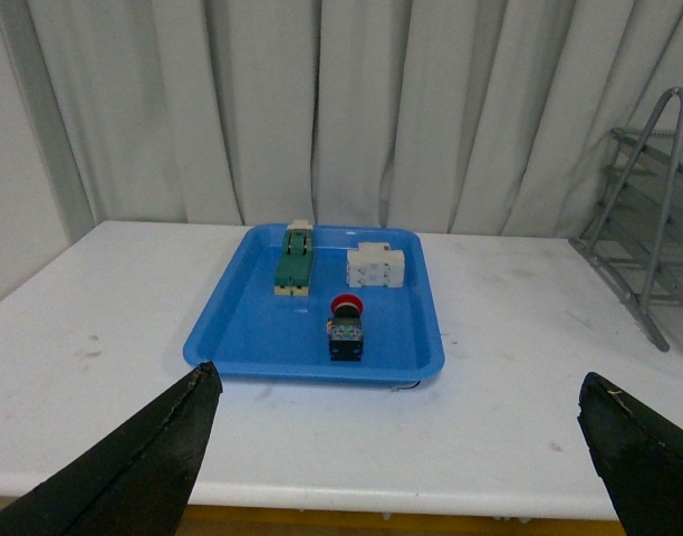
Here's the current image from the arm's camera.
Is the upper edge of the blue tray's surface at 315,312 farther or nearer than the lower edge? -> Farther.
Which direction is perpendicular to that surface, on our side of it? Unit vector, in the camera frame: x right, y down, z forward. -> x=0.01, y=-0.85, z=-0.52
